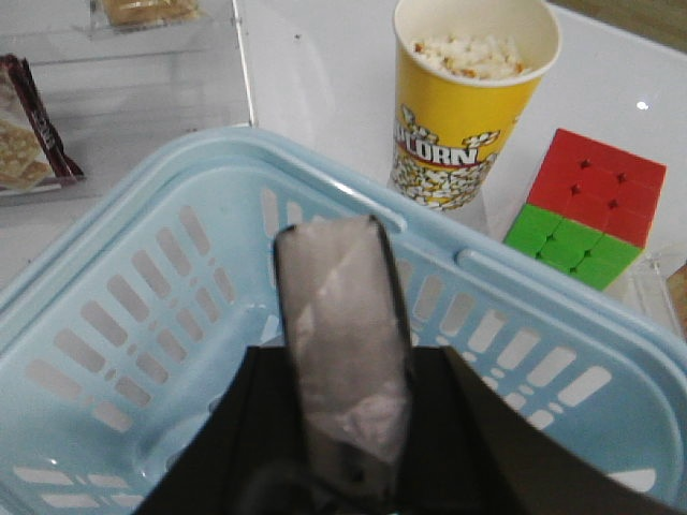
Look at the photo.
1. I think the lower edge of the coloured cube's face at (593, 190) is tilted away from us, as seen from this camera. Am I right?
no
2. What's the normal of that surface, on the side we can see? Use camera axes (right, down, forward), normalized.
[0.03, -0.49, -0.87]
